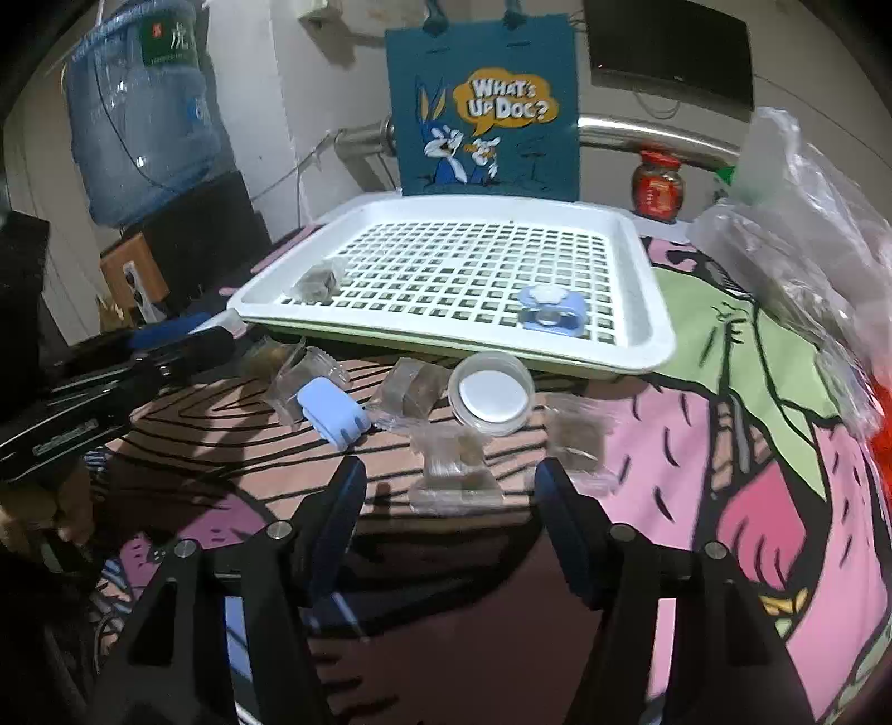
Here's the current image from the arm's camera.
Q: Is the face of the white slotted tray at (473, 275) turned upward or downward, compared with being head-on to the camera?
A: upward
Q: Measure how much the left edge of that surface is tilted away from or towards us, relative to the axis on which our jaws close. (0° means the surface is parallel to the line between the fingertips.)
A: 5° away from us
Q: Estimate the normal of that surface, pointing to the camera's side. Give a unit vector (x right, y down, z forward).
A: (-0.10, -0.74, -0.67)
